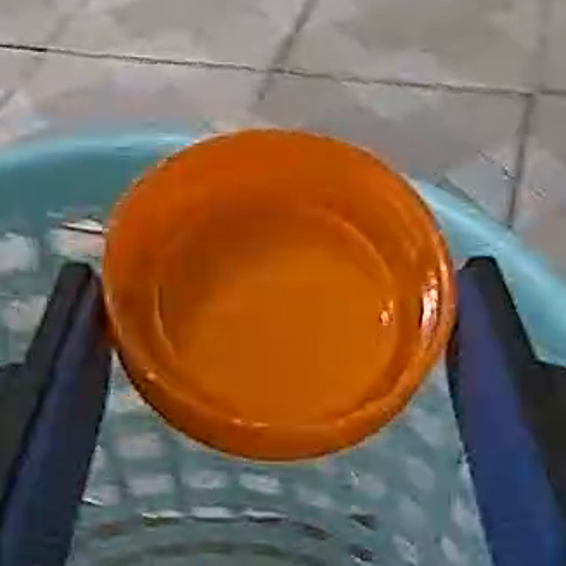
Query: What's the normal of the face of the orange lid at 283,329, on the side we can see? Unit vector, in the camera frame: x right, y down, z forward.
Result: x=-0.02, y=-0.49, z=-0.87
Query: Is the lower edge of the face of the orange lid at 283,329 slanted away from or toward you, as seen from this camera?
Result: Toward
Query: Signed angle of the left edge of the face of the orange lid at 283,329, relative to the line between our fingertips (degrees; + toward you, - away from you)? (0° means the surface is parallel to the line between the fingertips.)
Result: -2
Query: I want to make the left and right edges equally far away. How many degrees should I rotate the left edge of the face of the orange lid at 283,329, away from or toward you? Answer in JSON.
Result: {"turn": "toward", "degrees": 1}
